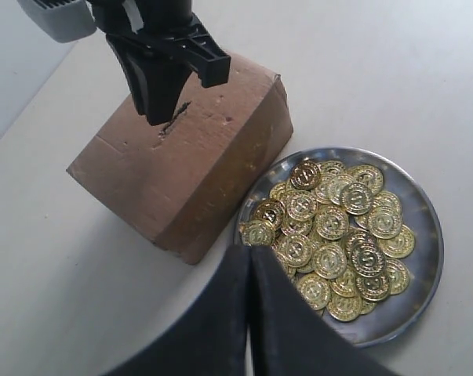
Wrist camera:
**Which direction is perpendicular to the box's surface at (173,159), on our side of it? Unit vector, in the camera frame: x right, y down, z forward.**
[-0.29, -0.35, -0.89]

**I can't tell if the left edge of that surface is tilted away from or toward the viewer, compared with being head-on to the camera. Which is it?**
away

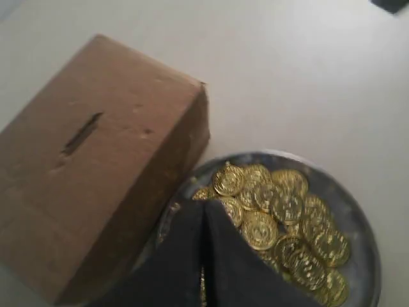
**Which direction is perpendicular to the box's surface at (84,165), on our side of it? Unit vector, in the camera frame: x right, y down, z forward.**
[-0.11, -0.39, -0.91]

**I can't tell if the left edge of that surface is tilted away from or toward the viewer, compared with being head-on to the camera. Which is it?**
away

